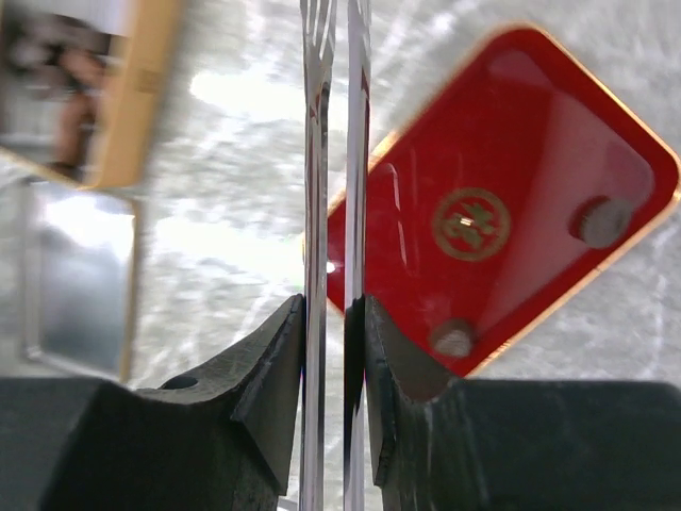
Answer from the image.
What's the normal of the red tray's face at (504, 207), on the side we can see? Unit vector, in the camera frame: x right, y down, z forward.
[-0.21, 0.21, -0.95]
